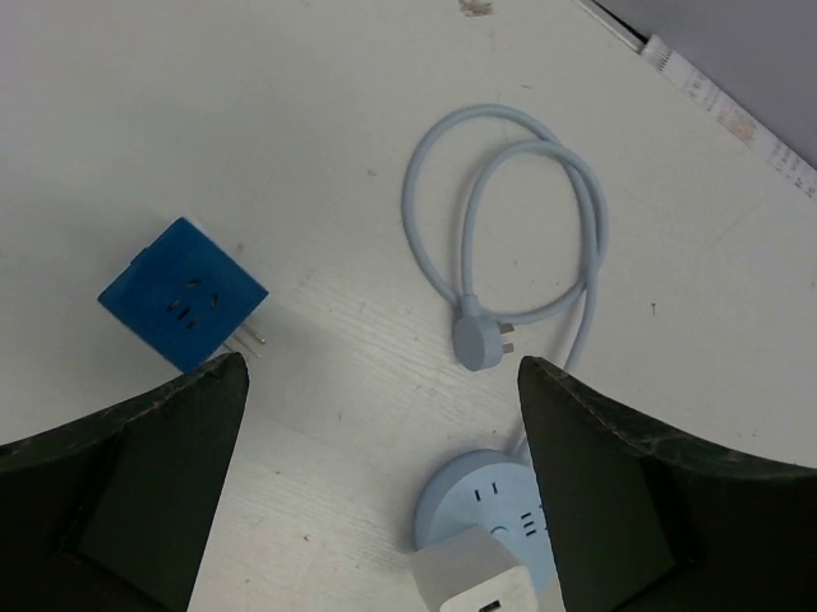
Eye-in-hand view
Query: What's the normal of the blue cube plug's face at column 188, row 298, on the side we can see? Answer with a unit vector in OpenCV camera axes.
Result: [0.28, -0.03, -0.96]
